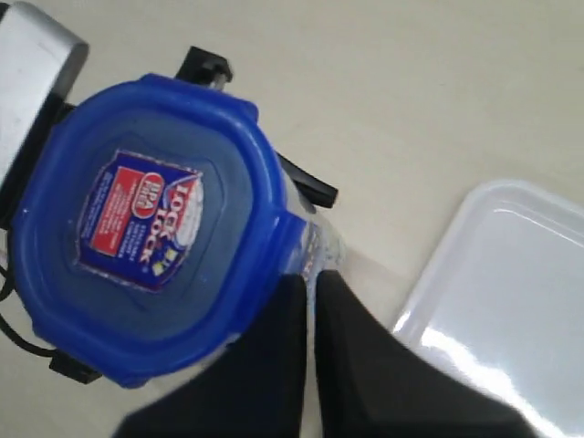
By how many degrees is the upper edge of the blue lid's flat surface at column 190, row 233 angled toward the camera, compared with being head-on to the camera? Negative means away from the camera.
-6
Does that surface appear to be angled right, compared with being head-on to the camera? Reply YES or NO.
NO
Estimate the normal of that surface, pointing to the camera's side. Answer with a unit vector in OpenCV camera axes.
x=-0.25, y=-0.12, z=-0.96
